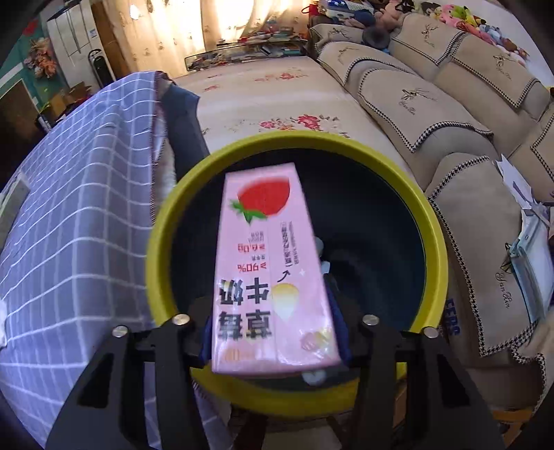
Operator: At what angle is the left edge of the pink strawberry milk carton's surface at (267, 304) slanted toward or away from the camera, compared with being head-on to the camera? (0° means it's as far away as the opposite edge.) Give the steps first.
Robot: Normal (right, down, forward): x=-0.04, y=-0.67, z=-0.74
Result: Away by 5°.
